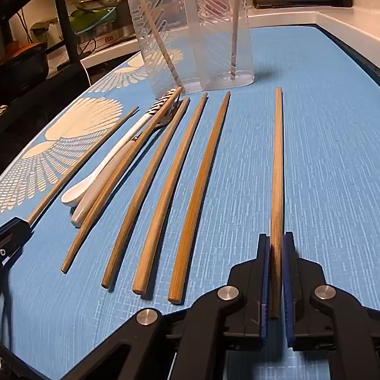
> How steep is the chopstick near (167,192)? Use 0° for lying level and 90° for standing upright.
1°
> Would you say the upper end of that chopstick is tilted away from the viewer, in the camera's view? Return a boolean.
true
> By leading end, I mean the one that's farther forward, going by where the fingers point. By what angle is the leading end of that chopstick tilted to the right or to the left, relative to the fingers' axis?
to the left by 4°
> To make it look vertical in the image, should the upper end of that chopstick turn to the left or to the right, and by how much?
turn it to the left by 19°
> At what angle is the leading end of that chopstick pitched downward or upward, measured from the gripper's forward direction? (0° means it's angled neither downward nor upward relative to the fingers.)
upward by 25°
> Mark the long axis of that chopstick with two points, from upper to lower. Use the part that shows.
(206,94) and (138,294)
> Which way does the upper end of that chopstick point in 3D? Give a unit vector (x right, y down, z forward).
x=0.18, y=-0.67, z=0.72
